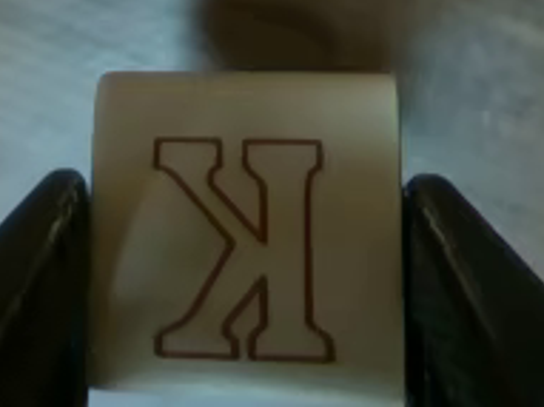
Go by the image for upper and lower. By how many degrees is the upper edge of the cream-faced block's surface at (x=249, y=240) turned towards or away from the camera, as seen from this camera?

4 deg away

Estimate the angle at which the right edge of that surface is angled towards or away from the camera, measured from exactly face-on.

2 deg towards

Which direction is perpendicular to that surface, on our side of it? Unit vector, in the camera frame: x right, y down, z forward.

[-0.02, -0.10, -0.99]

